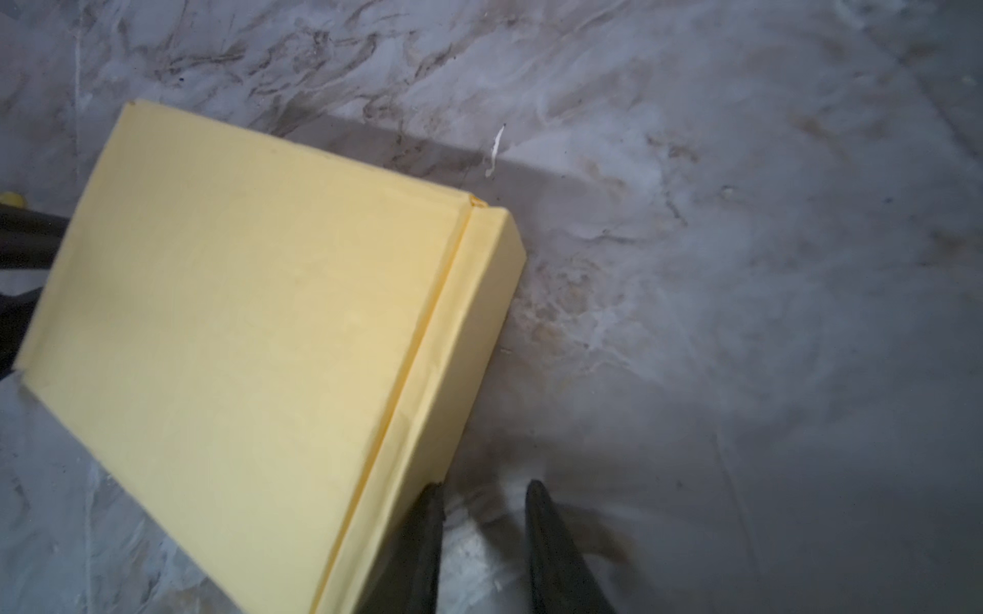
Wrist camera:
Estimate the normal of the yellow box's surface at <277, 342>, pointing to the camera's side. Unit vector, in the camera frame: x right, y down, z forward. x=-0.32, y=-0.16, z=-0.93
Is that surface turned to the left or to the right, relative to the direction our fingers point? to the left
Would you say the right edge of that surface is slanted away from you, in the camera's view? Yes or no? no
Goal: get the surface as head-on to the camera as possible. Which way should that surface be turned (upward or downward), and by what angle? turn it 8 deg downward
